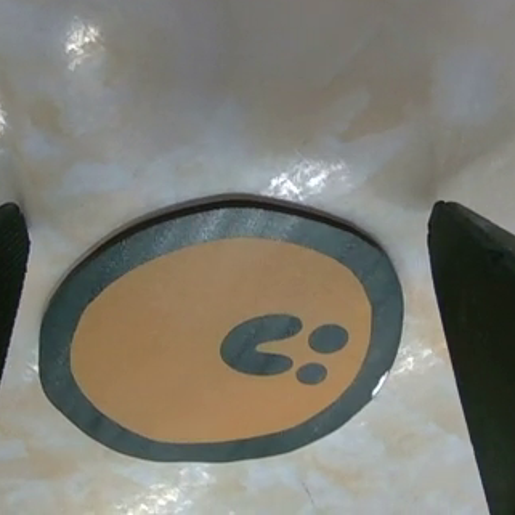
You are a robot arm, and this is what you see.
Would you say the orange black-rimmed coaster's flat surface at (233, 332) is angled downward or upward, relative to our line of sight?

down

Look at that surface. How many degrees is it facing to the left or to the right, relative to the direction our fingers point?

2° right

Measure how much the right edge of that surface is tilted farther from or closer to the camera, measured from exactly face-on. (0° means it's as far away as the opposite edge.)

3° farther

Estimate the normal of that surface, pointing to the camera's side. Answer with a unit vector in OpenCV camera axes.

[0.07, 0.61, -0.79]

